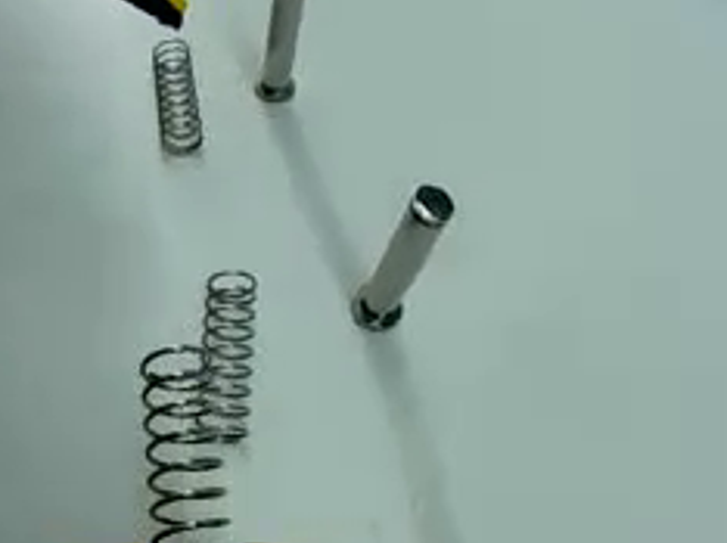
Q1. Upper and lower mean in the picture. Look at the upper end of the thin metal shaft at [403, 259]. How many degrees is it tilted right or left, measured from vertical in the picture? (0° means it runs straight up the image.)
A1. 28° right.

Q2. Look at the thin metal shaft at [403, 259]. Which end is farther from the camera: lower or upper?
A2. The lower end.

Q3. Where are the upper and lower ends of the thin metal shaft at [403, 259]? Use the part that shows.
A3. [440, 189] and [365, 328]

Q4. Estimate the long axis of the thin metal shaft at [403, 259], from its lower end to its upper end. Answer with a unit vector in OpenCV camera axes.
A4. (0.24, -0.52, -0.82)

